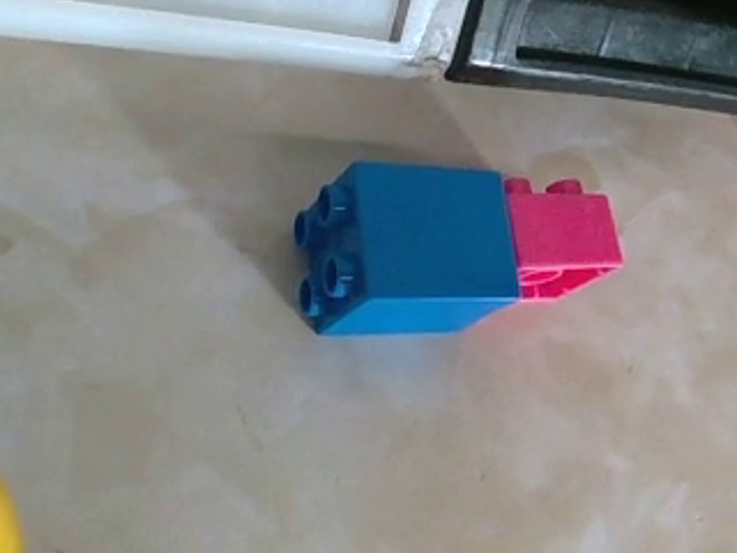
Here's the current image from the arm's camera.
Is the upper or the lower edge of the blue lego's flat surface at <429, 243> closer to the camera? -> lower
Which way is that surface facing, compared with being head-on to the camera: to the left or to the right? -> right
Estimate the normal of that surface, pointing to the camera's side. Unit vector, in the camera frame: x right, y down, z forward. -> (0.38, -0.30, -0.87)
